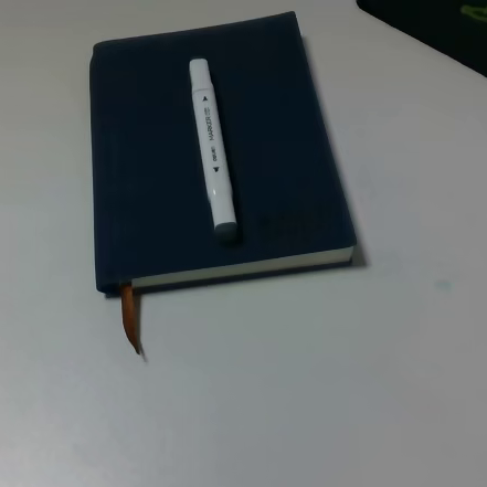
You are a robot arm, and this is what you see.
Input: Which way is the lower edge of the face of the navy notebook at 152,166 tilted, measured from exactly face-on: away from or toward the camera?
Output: Toward the camera
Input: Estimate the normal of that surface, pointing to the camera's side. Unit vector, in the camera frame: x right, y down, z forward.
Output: x=-0.03, y=-0.56, z=-0.83
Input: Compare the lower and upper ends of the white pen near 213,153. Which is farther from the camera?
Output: The upper end
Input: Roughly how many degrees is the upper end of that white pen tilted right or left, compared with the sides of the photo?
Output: 9 degrees left
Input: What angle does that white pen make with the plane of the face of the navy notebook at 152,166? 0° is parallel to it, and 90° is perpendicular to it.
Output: 1 degree
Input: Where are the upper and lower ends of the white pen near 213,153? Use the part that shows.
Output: 197,58 and 228,242
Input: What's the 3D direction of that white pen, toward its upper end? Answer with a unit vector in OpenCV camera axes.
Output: x=-0.15, y=-0.80, z=0.58
